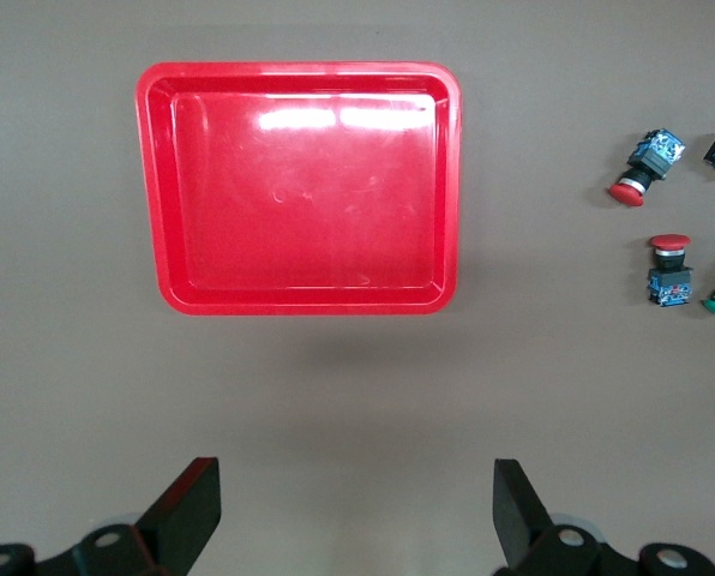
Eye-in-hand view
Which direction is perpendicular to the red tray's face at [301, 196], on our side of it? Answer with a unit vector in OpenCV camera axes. x=-0.05, y=0.24, z=-0.97
